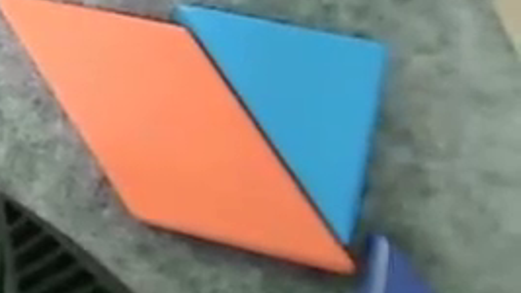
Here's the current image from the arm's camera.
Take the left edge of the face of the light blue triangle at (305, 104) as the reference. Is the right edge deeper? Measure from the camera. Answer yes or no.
Yes
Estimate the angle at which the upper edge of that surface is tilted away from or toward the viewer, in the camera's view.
Away from the viewer by 7°
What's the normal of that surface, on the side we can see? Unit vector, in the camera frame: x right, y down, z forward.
x=0.13, y=-0.08, z=-0.99
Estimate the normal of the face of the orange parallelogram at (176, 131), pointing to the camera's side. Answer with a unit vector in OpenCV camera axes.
x=0.17, y=-0.06, z=-0.98
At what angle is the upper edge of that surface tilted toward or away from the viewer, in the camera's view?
Away from the viewer by 5°
